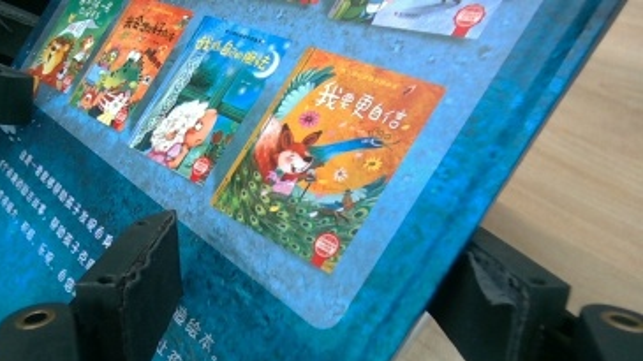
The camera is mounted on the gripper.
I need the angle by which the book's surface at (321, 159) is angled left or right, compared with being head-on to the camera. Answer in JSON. {"direction": "left", "degrees": 20}
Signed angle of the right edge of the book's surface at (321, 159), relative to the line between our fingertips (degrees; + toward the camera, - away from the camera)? 26
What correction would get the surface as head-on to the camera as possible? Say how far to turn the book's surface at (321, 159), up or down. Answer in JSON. {"turn": "down", "degrees": 21}
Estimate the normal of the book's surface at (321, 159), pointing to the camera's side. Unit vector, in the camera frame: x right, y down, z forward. (-0.32, -0.30, -0.90)
